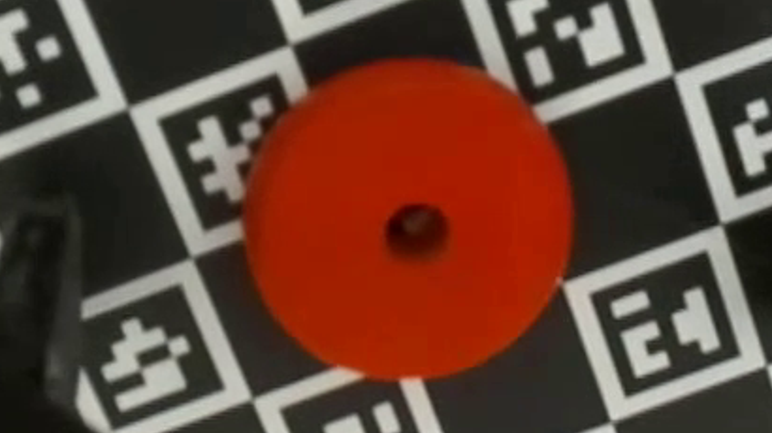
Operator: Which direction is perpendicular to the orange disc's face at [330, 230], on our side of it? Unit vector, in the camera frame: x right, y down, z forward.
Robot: [0.15, 0.33, -0.93]
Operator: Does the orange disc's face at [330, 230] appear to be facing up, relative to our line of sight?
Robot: no
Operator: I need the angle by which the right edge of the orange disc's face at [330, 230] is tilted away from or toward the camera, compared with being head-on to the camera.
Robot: away by 7°
